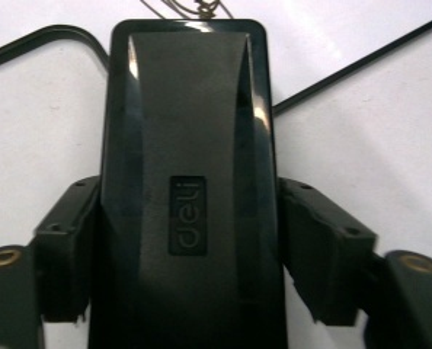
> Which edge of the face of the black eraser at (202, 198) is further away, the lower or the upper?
Upper
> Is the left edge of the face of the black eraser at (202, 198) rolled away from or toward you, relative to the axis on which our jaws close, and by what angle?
3 deg away
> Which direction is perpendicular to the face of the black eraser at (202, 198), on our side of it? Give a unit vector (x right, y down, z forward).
x=0.13, y=-0.26, z=-0.96
